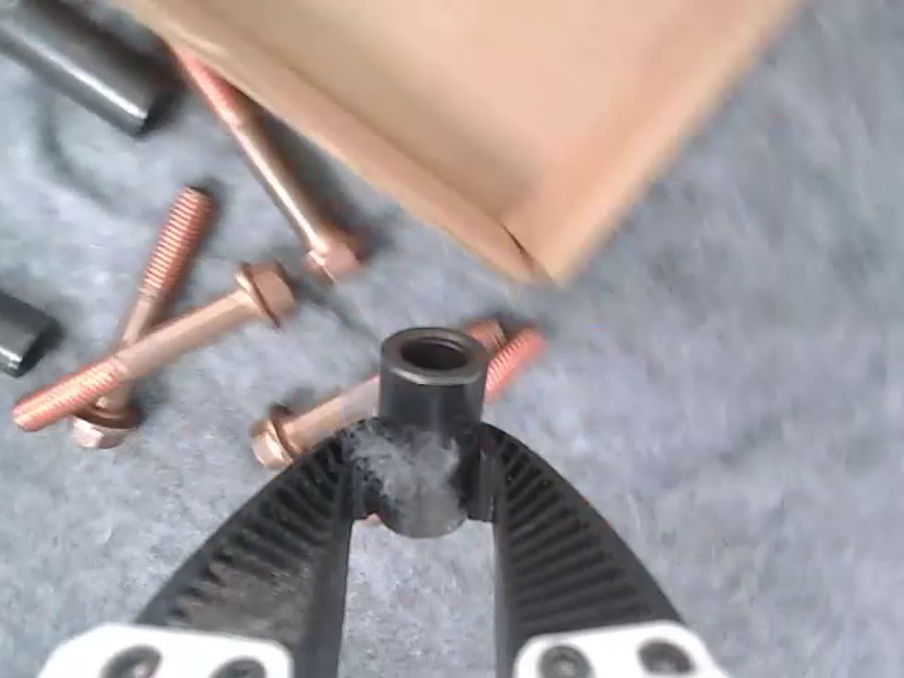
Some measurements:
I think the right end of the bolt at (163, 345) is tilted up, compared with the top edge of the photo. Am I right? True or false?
True
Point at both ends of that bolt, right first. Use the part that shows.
(288, 279) and (16, 424)
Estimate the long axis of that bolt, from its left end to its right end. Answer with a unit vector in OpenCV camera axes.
x=0.88, y=-0.48, z=0.01
